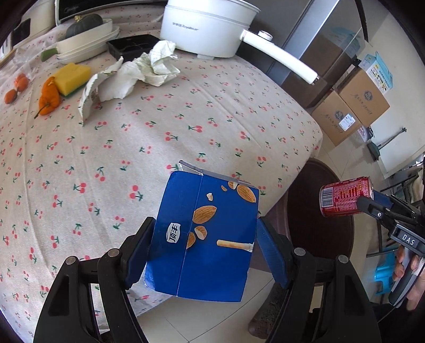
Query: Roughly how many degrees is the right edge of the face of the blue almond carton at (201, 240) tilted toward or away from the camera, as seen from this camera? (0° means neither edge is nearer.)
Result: 11° away
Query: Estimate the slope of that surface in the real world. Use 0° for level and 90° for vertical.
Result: 4°
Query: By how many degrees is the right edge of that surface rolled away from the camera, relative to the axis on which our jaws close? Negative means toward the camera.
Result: 13
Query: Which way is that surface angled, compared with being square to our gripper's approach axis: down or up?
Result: up
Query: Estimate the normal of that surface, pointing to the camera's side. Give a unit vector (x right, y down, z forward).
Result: (0.26, -0.40, -0.88)
